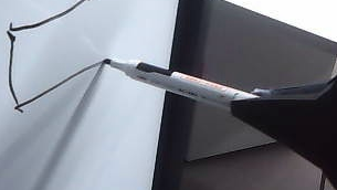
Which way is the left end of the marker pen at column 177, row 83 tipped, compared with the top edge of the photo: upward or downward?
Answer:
up
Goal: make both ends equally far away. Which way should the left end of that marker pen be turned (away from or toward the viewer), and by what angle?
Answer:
turn it 26 degrees toward the viewer
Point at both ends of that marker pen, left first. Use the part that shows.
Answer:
column 105, row 60 and column 253, row 106
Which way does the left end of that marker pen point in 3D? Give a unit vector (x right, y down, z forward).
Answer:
x=-0.86, y=-0.28, z=0.43
